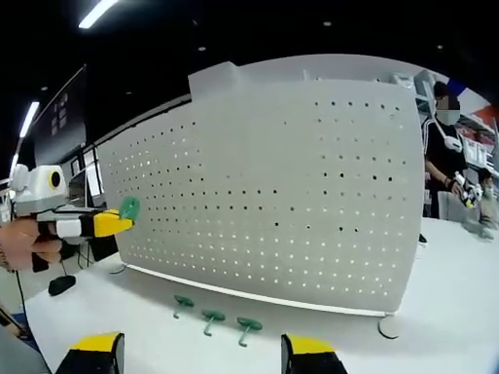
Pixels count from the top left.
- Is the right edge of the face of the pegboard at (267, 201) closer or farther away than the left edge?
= Closer.
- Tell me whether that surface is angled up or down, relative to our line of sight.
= Down.
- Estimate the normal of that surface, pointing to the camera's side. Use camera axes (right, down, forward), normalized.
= x=-0.34, y=0.13, z=-0.93
